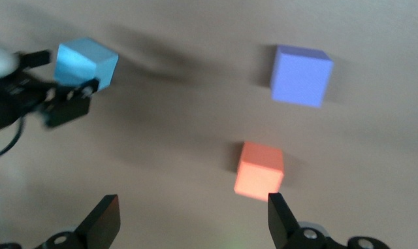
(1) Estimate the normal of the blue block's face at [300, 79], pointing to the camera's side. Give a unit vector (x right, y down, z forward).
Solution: (-0.20, 0.45, -0.87)
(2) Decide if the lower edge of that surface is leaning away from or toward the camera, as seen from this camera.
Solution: away from the camera
